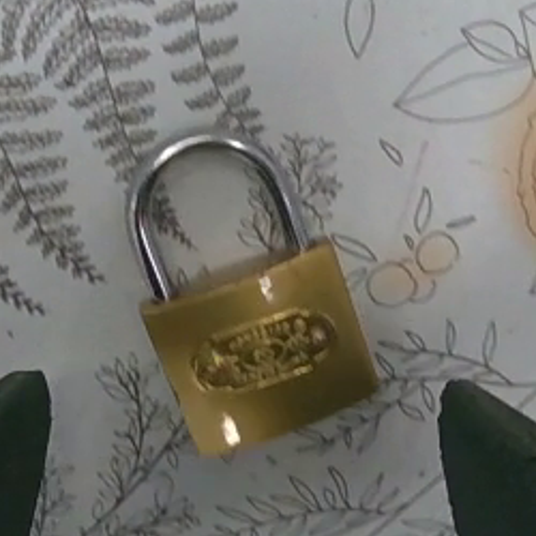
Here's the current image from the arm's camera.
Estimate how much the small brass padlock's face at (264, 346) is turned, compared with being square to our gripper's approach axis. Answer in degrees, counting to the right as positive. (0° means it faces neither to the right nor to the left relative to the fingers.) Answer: 3
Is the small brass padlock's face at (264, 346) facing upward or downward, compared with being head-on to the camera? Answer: down
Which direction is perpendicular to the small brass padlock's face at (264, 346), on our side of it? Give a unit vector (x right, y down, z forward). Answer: (0.05, 0.24, -0.97)
